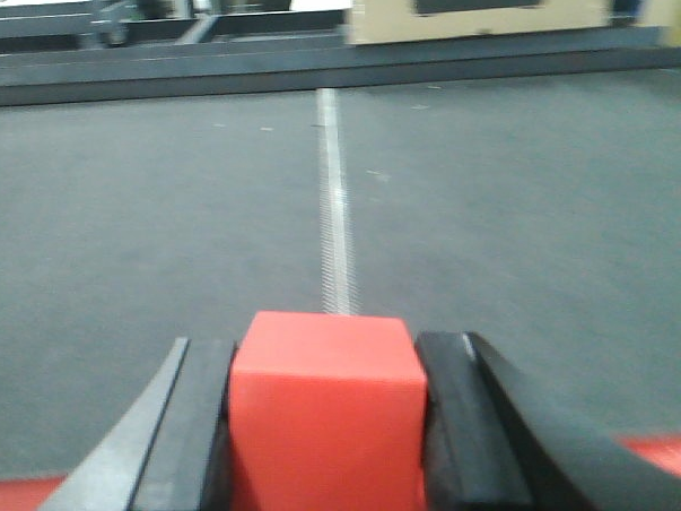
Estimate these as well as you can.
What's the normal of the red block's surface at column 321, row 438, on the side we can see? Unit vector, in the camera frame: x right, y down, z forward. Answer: [0.04, 0.22, -0.97]
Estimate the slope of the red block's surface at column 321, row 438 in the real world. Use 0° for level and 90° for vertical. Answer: 68 degrees
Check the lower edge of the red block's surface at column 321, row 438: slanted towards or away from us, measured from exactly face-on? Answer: away
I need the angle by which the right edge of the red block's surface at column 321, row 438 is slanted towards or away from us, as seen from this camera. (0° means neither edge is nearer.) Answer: 0 degrees
